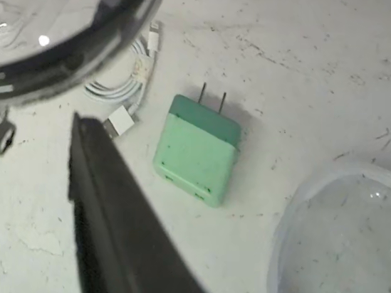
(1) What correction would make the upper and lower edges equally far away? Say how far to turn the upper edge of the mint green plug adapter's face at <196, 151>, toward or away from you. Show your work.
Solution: Normal (right, down, forward): x=0.00, y=-0.19, z=-0.98
Result: Turn it 11° toward me.
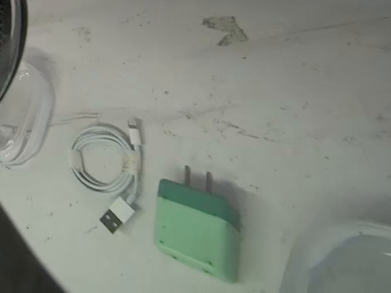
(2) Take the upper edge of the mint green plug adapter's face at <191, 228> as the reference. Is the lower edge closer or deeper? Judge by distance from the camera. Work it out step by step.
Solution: Normal (right, down, forward): x=-0.25, y=-0.32, z=-0.91
Result: Closer.
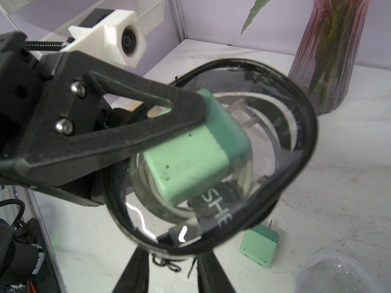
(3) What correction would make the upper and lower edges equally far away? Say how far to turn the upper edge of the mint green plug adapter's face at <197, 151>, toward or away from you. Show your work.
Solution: Normal (right, down, forward): x=0.00, y=-0.38, z=-0.92
Result: Turn it 21° toward me.
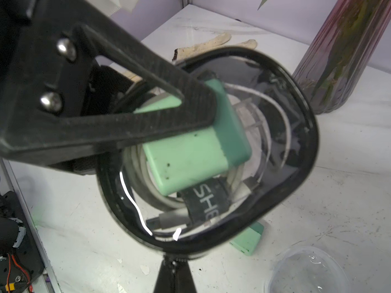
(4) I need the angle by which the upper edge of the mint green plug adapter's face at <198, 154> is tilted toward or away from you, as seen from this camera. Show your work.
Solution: Normal (right, down, forward): x=0.19, y=-0.16, z=-0.97
Result: 7° away from me.
